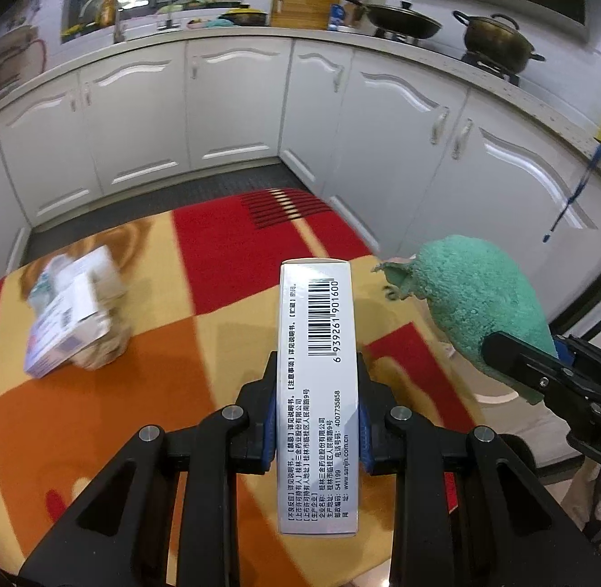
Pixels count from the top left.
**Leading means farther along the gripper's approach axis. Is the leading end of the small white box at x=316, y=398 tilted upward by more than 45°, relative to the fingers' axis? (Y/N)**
Y

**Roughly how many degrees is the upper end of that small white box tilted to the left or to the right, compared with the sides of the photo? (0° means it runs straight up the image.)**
0°

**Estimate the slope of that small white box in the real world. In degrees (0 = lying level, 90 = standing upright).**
16°

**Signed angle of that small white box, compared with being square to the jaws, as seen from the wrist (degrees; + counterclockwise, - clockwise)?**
0

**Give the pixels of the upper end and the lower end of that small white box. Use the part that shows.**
x=316, y=258 and x=317, y=535

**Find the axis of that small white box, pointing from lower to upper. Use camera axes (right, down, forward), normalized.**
[0.02, -0.93, 0.37]

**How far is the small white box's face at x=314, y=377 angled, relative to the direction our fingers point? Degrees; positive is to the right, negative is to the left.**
-2

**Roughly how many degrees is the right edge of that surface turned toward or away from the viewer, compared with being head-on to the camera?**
toward the viewer by 1°

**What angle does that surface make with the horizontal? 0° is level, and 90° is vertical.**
19°

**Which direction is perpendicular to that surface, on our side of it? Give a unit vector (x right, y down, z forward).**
[-0.06, -0.37, -0.93]

